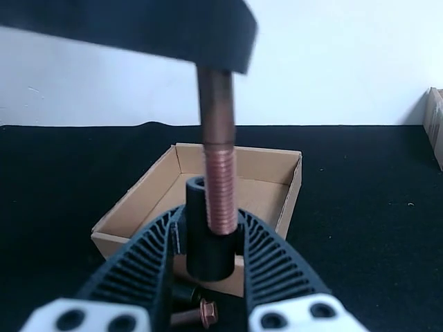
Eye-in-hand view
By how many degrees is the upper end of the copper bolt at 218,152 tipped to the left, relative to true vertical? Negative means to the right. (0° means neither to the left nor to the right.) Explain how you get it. Ends: upper 216,66; lower 221,235
Axis, lower to upper (right, down, forward): [-0.02, -0.84, -0.53]
Up: [-0.17, -0.83, -0.53]
Result: -8
